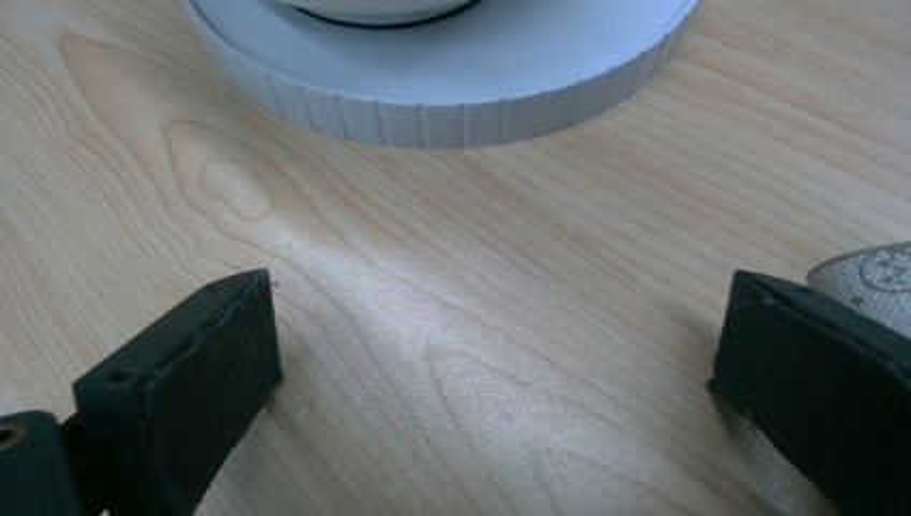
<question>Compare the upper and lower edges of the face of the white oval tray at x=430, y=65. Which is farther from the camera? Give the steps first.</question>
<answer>Normal (right, down, forward): (-0.02, -0.50, -0.87)
Result: The upper edge</answer>
